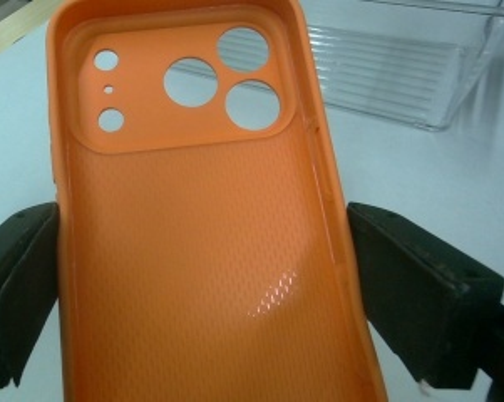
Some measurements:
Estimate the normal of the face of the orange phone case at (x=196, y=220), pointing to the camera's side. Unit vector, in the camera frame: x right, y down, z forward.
x=0.21, y=-0.21, z=-0.96

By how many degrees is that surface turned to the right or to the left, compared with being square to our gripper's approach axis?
To the left by 1 degree.

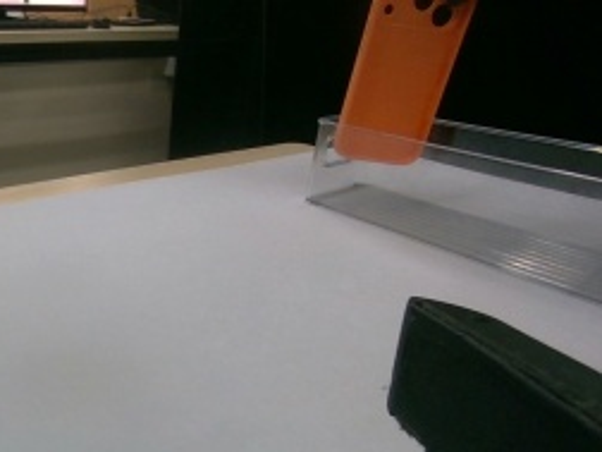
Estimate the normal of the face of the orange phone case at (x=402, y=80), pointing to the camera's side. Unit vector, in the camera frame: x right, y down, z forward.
x=0.01, y=0.22, z=-0.97

